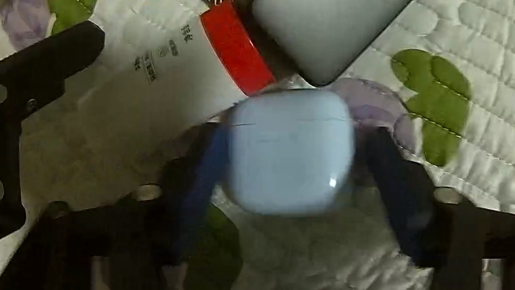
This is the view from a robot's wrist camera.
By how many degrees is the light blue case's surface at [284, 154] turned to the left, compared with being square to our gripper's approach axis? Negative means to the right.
9
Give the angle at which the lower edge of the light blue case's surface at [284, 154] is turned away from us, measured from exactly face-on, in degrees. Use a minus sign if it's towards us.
-1
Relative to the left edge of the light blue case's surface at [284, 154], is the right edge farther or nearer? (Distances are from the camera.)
nearer
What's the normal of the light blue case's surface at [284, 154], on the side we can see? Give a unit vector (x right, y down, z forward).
(-0.24, -0.05, -0.97)
